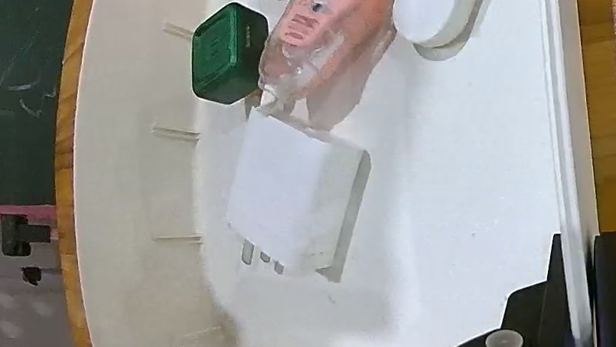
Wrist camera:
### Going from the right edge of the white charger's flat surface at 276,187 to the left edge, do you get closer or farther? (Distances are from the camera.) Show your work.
Normal (right, down, forward): (-0.65, -0.05, -0.76)
Result: farther

